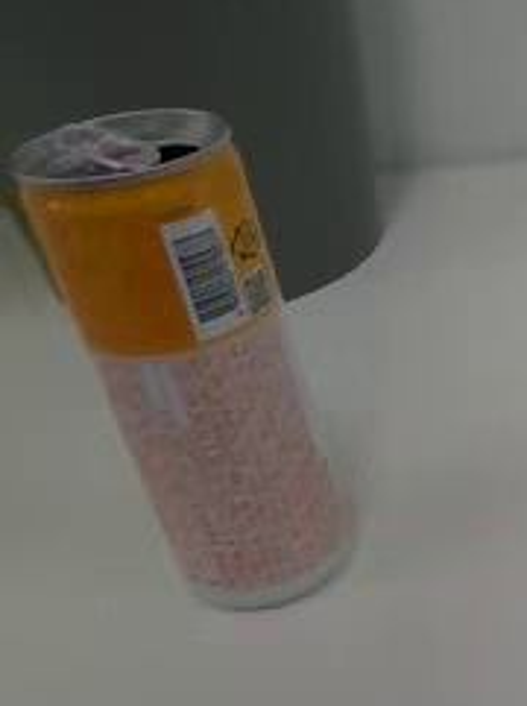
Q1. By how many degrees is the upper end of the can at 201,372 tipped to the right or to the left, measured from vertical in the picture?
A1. 21° to the left

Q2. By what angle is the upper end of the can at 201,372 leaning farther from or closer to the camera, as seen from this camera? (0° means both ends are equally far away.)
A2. 26° closer to the camera

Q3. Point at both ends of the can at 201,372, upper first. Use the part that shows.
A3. 104,116 and 288,600

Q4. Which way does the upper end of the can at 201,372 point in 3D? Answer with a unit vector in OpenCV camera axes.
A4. (-0.26, -0.87, -0.42)

